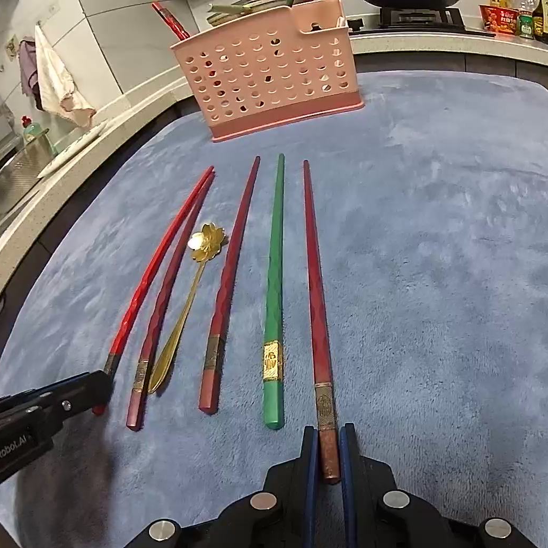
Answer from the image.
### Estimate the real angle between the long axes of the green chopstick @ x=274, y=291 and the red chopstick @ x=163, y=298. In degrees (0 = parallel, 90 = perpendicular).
2°

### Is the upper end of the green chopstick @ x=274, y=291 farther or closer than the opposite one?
farther

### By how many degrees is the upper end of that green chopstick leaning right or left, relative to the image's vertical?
right by 2°

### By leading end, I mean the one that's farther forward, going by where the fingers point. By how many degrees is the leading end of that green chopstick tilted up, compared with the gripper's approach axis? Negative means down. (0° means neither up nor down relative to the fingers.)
45

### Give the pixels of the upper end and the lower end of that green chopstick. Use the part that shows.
x=282, y=154 and x=273, y=429

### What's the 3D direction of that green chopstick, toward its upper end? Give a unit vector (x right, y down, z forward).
[0.02, -0.70, 0.71]

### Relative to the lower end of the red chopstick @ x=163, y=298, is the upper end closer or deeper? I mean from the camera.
deeper

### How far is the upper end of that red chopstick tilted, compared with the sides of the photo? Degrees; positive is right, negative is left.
17

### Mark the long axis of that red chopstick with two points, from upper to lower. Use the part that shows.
x=212, y=172 and x=132, y=430

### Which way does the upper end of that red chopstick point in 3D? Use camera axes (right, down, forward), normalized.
[0.06, -0.72, 0.69]

